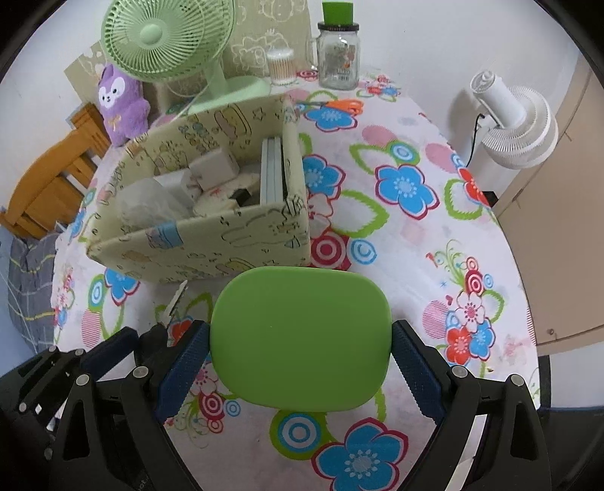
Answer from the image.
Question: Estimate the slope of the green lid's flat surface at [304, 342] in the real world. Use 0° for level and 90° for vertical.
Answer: 10 deg.

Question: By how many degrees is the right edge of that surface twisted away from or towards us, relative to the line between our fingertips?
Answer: 3 deg towards.

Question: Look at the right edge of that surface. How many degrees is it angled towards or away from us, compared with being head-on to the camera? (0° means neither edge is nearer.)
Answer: 1 deg towards.

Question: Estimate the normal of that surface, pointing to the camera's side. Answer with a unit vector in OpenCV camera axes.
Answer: (-0.04, -0.29, -0.96)

